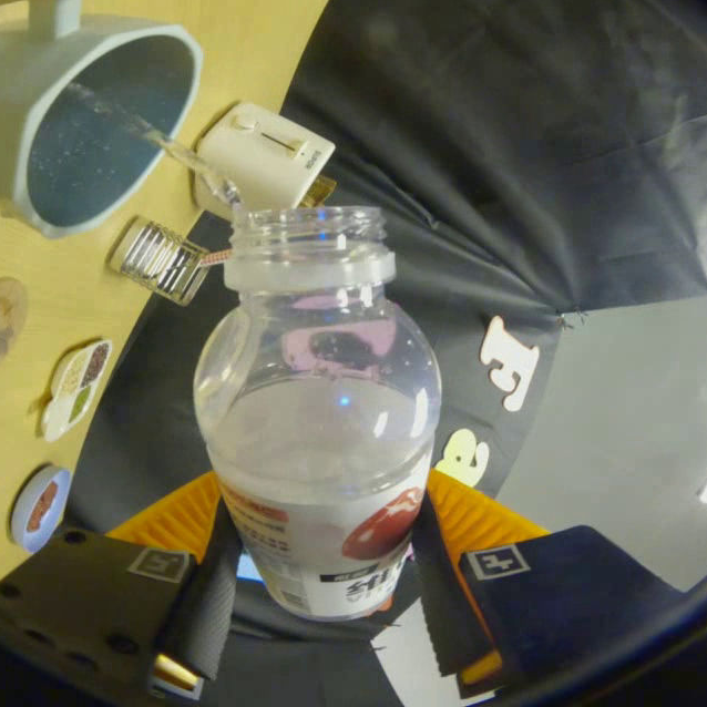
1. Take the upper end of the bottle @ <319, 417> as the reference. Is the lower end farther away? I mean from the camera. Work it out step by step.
Ends: lower <338, 620>; upper <307, 208>
Axis, upper to lower (right, down, forward): (0.05, 0.99, 0.14)
Result: Yes
